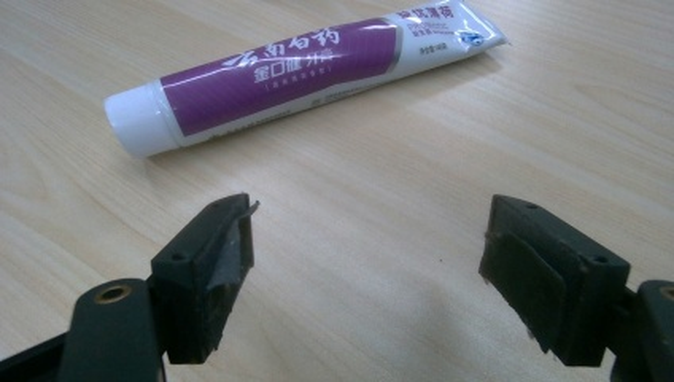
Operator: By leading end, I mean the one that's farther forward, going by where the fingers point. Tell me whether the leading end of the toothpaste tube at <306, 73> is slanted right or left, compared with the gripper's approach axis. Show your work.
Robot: Ends: right <502, 16>; left <113, 130>
Axis, left to right (right, down, forward): (0.90, -0.36, 0.26)
Fingers: (-0.01, -0.31, 0.95)
Result: Right
